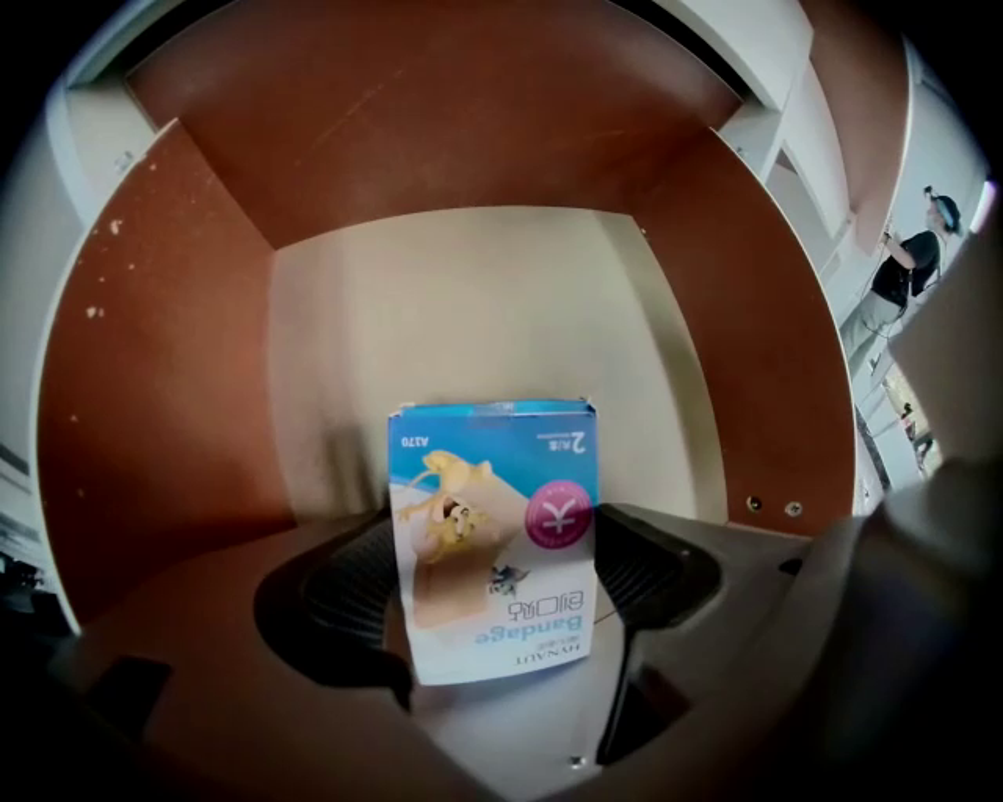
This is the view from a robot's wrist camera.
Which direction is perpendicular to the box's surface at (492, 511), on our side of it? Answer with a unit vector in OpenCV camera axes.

x=0.10, y=-0.09, z=-0.99

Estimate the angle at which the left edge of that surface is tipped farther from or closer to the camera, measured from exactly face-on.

Closer by 4°.

